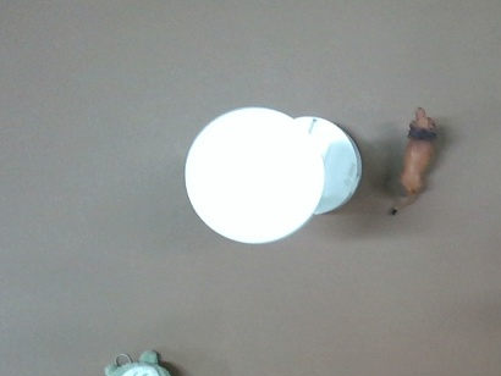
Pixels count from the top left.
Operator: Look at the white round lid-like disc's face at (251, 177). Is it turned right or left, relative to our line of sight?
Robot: Left
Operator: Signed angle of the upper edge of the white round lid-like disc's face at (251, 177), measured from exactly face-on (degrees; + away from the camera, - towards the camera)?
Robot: 10
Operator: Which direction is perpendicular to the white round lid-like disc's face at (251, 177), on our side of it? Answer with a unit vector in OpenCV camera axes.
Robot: (-0.23, -0.15, -0.96)
